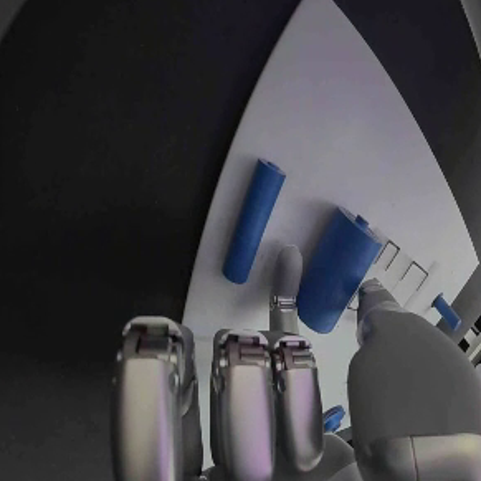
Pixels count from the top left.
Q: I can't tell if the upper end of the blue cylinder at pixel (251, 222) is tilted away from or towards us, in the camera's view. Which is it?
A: towards
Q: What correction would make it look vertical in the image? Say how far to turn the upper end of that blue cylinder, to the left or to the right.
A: turn it 19° left
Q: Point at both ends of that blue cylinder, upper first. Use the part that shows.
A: (273, 164) and (232, 282)
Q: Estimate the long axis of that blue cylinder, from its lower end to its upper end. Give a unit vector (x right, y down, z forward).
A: [0.34, -0.86, -0.37]
